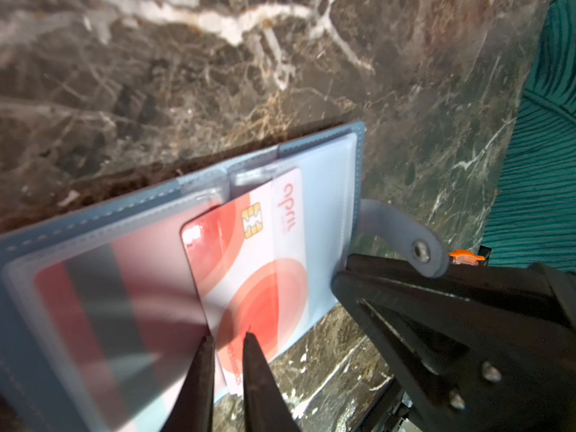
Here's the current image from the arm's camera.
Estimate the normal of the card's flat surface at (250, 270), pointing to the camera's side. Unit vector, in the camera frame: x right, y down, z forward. (0.73, 0.28, -0.63)
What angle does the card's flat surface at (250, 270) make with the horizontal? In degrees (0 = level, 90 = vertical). 1°
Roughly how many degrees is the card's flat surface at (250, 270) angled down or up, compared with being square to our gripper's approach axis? 9° up
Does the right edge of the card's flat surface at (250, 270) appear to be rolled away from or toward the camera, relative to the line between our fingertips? away
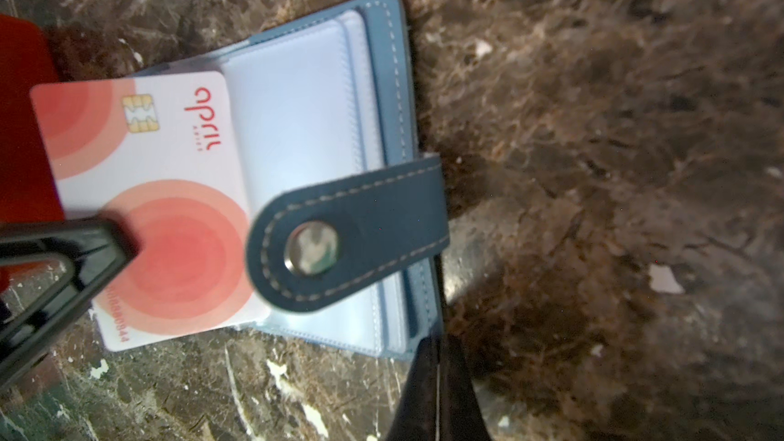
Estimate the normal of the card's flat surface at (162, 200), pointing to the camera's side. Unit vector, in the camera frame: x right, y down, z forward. (0.09, 0.26, -0.96)
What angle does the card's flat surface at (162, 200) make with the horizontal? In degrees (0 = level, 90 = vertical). 35°
